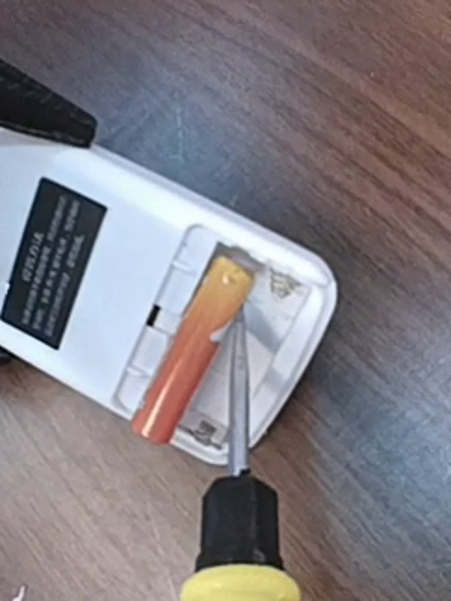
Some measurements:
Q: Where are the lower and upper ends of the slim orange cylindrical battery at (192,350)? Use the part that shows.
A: (148,439) and (236,262)
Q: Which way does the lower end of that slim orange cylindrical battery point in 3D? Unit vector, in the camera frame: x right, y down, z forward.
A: [-0.44, 0.88, 0.17]
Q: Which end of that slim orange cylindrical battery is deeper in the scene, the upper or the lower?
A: The lower end.
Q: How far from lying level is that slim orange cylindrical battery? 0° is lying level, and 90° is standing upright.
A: 14 degrees.
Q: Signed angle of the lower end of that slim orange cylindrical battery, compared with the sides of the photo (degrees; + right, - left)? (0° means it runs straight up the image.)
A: -26
